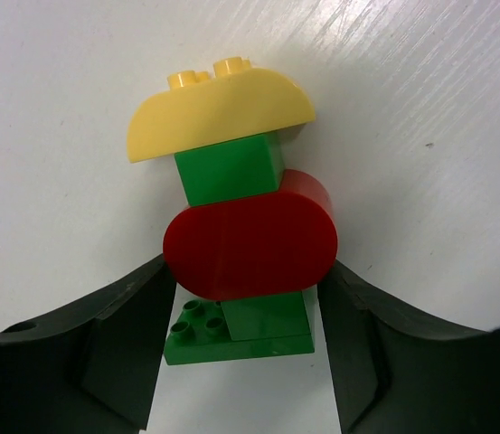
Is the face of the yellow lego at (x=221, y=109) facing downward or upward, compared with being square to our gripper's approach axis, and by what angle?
Up by 32 degrees

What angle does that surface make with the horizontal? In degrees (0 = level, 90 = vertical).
4 degrees

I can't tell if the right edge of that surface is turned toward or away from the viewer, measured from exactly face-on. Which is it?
Toward

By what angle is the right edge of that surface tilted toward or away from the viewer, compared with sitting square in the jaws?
Toward by 7 degrees

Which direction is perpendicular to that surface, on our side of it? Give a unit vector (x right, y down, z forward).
[-0.15, 0.30, -0.94]

